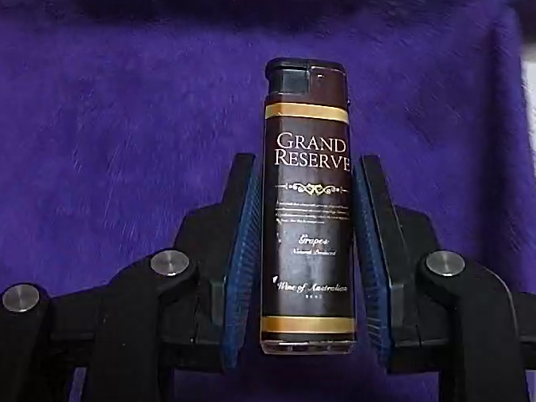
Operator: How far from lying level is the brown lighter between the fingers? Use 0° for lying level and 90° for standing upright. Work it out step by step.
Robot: Ends: upper (313, 59); lower (303, 356)
Axis, lower to upper (right, down, forward): [0.06, -0.97, 0.22]
Up: [-0.19, -0.34, -0.92]
Result: 7°
